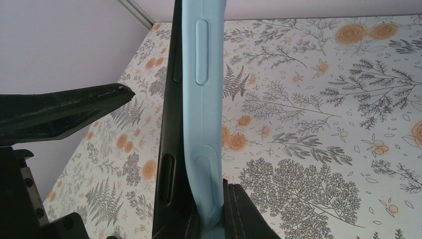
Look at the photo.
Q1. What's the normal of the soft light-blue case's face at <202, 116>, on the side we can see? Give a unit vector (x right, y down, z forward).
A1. x=0.13, y=0.17, z=-0.98

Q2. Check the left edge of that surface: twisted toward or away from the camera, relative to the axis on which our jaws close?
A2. toward the camera

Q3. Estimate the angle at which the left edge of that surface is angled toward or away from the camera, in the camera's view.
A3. toward the camera by 5°

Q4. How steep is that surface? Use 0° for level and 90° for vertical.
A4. 54°

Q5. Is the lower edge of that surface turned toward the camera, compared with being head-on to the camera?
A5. no

